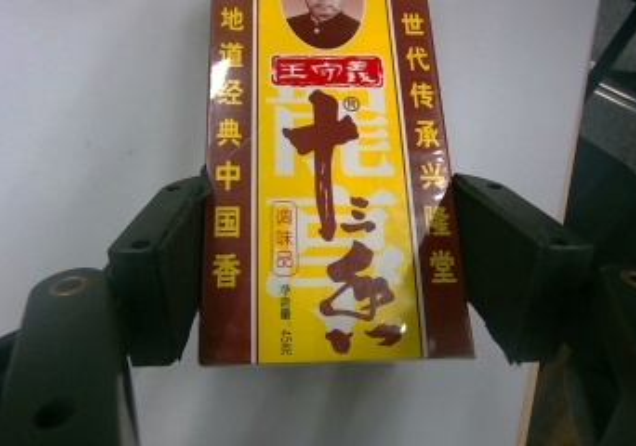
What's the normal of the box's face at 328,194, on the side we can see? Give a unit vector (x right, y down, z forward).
(0.10, -0.27, -0.96)

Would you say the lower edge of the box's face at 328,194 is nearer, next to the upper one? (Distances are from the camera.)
yep

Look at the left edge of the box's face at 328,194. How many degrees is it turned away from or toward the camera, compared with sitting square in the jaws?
4 degrees toward

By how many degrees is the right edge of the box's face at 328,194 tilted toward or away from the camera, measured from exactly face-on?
7 degrees away

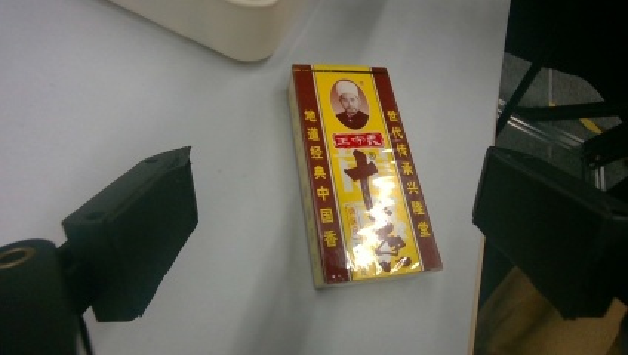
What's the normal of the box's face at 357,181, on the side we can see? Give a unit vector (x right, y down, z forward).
(0.21, -0.40, -0.89)

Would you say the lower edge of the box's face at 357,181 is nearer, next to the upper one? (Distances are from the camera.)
yep

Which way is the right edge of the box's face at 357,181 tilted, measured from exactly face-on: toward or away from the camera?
away

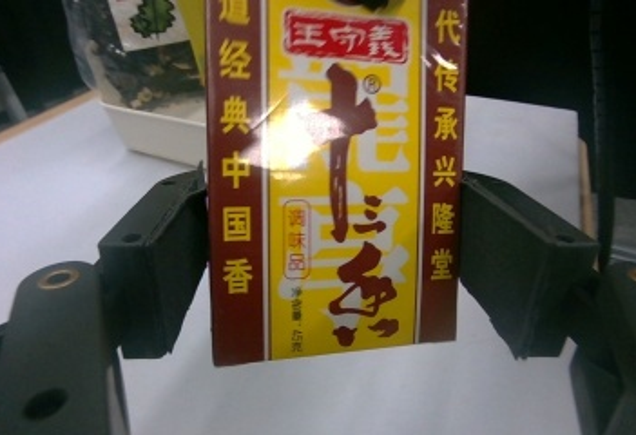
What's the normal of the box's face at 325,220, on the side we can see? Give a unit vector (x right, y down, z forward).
(0.23, -0.03, -0.97)

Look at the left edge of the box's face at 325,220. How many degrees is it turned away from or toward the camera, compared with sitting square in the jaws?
11 degrees toward

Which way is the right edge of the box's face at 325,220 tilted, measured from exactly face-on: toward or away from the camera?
away

